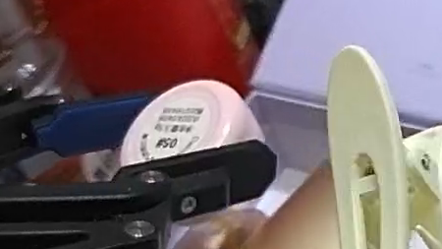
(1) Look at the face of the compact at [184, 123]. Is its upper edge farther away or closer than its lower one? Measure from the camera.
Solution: Farther away.
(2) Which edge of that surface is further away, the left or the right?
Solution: The left edge.
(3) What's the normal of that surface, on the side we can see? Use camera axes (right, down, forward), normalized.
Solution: [-0.45, -0.59, -0.67]
